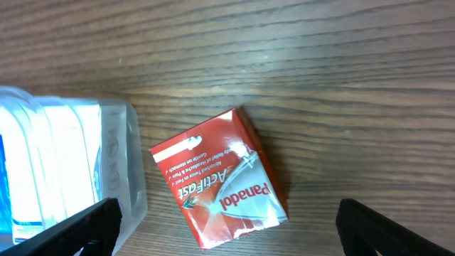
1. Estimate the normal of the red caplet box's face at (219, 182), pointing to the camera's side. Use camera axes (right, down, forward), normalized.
(-0.17, 0.09, -0.98)
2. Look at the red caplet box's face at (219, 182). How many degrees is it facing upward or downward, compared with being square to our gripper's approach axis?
20 degrees up
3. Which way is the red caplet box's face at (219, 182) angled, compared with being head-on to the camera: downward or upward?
Down
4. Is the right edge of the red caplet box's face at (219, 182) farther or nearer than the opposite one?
Nearer
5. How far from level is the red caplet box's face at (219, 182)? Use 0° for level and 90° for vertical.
5 degrees
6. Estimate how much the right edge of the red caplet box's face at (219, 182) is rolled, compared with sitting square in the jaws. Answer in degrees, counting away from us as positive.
-10
